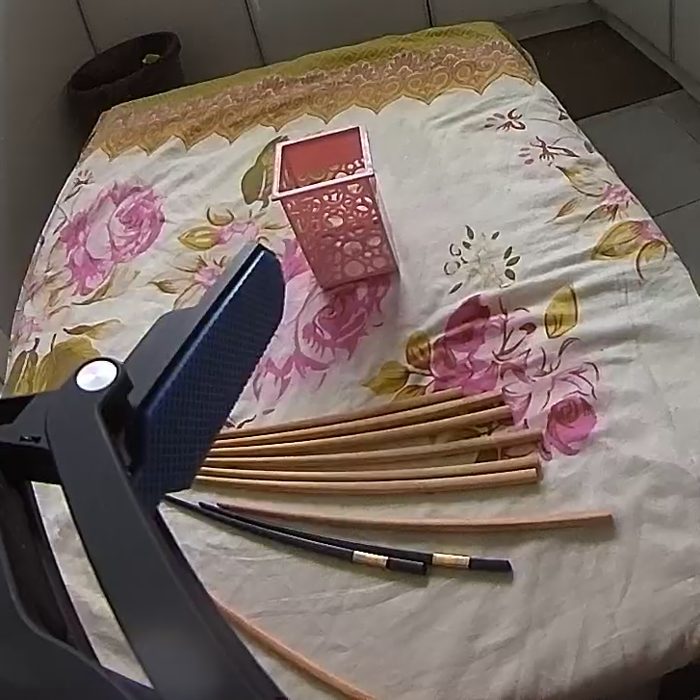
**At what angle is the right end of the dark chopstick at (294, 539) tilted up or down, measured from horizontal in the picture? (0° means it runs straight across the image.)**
16 deg down.

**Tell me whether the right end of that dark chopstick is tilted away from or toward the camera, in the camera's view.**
Toward the camera.

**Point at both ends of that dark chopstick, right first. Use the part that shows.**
(427, 568) and (166, 495)

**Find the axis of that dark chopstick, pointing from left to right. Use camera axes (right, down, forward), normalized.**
[0.90, 0.08, -0.43]

